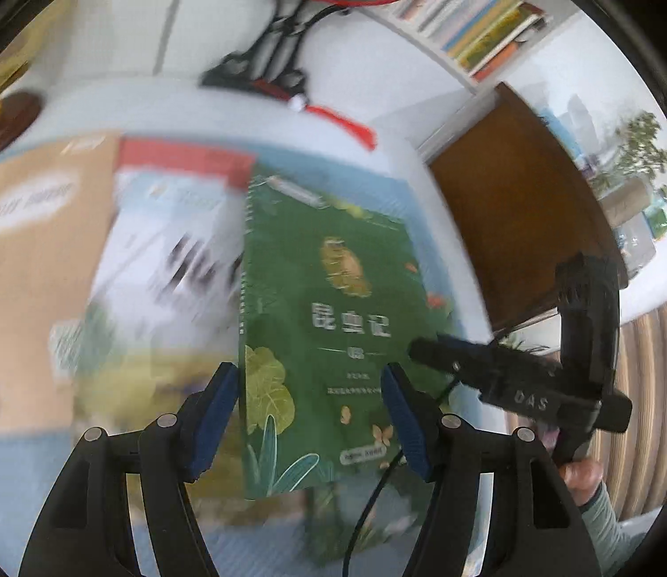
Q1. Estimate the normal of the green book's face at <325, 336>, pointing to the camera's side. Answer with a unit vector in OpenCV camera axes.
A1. (0.59, -0.42, -0.69)

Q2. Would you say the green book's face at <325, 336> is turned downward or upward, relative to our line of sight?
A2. Up

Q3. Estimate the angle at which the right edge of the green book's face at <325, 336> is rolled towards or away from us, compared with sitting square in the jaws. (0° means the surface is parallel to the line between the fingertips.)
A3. 31° away

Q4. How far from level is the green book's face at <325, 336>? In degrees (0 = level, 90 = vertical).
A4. 7°

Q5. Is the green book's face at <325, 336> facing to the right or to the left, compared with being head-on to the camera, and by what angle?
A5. 37° right

